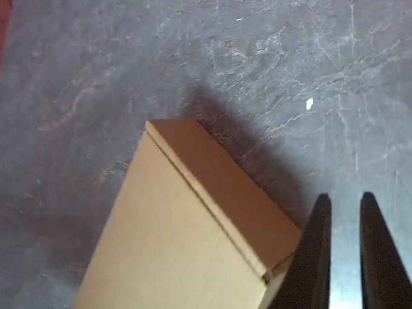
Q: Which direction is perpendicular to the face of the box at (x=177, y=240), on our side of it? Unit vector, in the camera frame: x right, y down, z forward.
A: [-0.78, 0.09, -0.62]
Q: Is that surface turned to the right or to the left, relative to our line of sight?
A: Left
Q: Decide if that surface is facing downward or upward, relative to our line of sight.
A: Down
